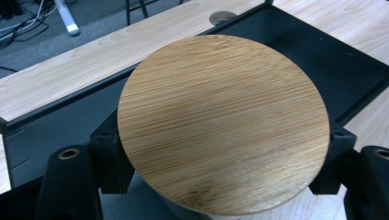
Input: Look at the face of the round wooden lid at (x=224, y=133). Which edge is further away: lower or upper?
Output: the upper edge
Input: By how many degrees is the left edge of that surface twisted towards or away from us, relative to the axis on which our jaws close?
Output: towards us by 1 deg
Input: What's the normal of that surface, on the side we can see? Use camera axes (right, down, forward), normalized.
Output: (0.02, -0.52, -0.85)
